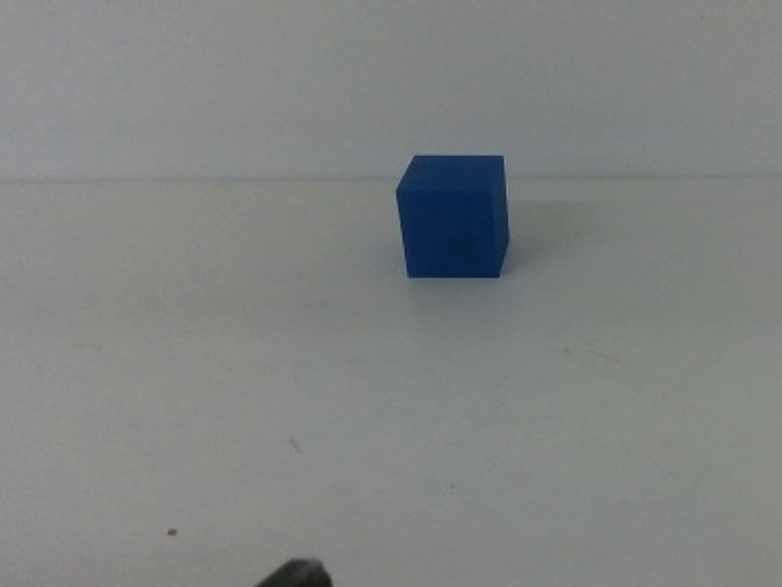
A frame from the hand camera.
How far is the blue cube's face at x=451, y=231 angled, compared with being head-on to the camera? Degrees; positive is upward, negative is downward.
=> -32
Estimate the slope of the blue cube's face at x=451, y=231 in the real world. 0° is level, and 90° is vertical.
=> 84 deg
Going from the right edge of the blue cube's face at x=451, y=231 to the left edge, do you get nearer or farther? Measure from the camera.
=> Farther
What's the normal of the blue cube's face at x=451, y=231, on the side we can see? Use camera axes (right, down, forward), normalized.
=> (-0.18, 0.57, -0.80)
